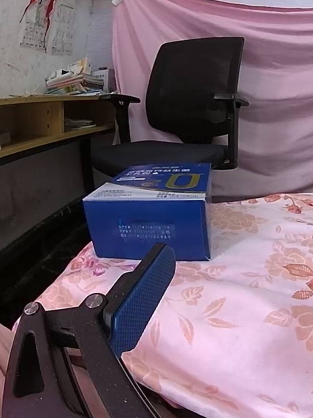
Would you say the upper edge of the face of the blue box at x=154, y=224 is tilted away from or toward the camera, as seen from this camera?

Toward the camera.

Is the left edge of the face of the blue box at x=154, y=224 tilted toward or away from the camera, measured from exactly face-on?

Away from the camera.

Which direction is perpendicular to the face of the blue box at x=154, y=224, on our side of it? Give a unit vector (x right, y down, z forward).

(-0.23, 0.37, -0.90)

